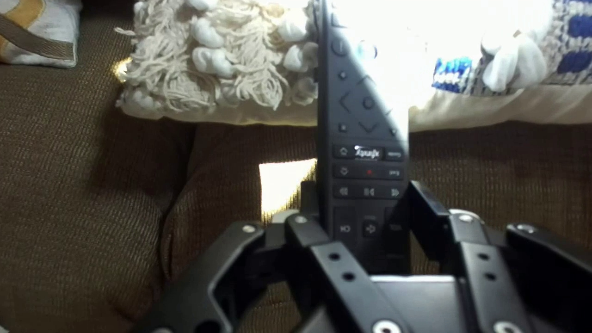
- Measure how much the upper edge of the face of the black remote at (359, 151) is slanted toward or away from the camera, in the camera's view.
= 8 degrees away
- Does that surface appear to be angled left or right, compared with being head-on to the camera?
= right
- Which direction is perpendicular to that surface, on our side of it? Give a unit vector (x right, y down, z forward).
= [0.16, -0.09, -0.98]
